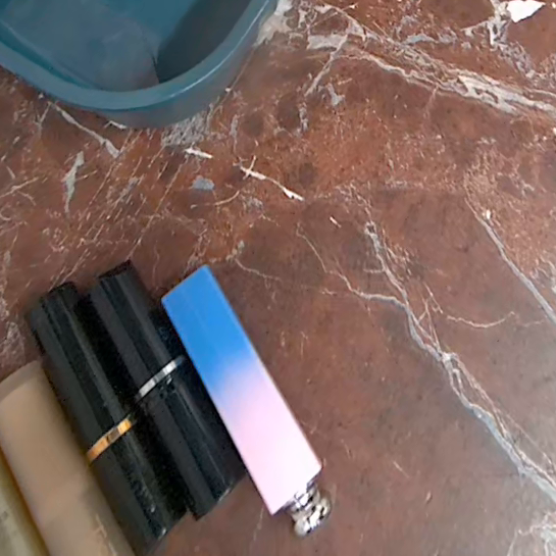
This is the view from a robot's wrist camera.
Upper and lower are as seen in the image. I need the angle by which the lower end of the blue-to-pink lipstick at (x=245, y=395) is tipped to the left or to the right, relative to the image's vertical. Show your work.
Ends: lower (x=315, y=528); upper (x=183, y=279)
Result: Right by 28 degrees
